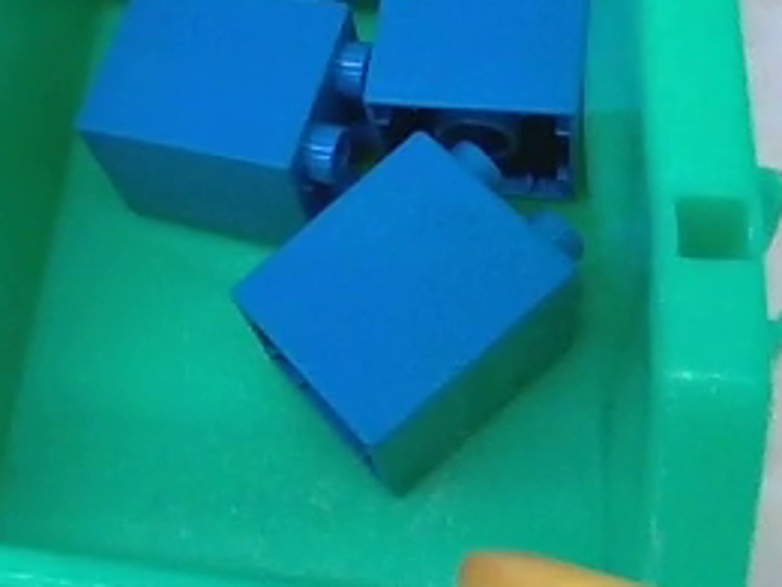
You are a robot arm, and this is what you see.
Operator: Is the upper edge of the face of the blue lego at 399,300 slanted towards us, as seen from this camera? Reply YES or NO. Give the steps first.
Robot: Normal (right, down, forward): [-0.13, -0.33, -0.93]
Result: NO
